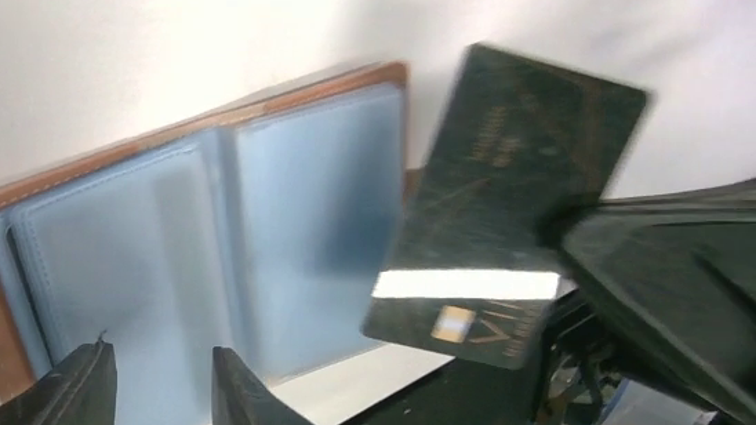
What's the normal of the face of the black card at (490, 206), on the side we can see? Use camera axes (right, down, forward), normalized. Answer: (0.15, 0.20, -0.97)
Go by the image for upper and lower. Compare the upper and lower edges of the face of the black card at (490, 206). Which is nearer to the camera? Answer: The upper edge
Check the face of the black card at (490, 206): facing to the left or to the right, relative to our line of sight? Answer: To the right
